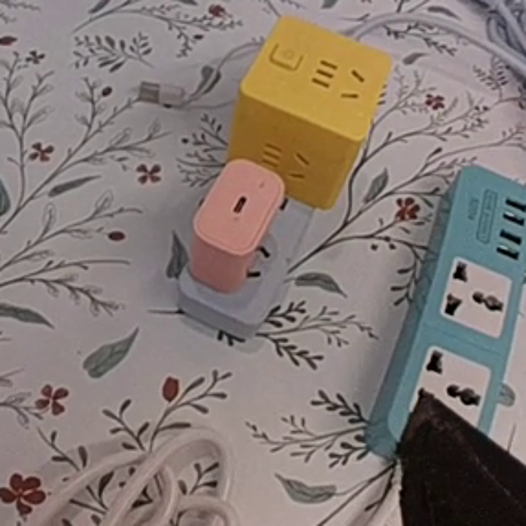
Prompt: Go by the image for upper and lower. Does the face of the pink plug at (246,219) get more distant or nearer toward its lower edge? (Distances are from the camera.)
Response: nearer

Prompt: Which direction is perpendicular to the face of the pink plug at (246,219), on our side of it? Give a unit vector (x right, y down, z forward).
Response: x=0.19, y=-0.36, z=-0.91

